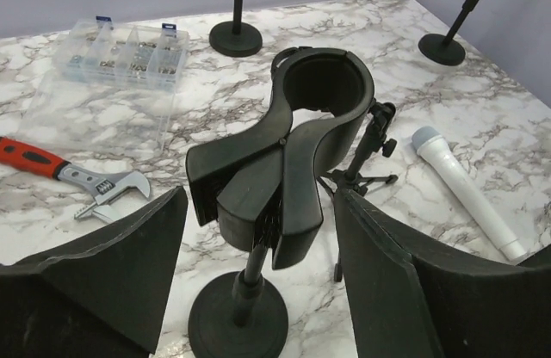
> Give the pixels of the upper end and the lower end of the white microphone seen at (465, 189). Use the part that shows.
(418, 129) and (520, 259)
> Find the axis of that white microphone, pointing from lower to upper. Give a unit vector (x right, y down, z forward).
(-0.41, -0.82, 0.40)
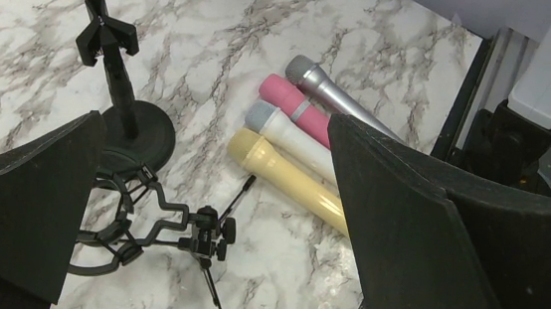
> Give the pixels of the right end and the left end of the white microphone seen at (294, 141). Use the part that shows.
(341, 177) and (250, 107)
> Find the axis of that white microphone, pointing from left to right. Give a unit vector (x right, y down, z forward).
(0.79, 0.60, 0.13)
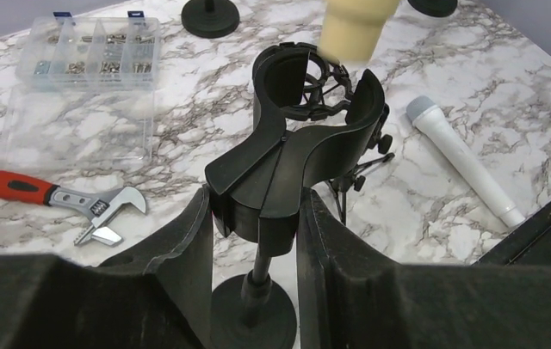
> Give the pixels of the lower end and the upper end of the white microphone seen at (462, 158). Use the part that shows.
(517, 225) and (413, 100)
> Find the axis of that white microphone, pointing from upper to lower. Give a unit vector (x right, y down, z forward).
(0.50, 0.82, -0.27)
